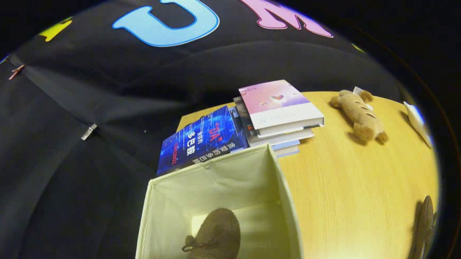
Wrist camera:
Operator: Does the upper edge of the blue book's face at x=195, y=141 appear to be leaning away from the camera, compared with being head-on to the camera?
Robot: Yes
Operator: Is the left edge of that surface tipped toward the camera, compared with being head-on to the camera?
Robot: No
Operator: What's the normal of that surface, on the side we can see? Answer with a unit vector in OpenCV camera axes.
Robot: (-0.51, -0.63, -0.58)
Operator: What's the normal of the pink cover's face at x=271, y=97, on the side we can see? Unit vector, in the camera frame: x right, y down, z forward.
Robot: (-0.34, -0.73, -0.59)
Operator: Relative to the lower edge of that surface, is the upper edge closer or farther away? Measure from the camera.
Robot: Farther away
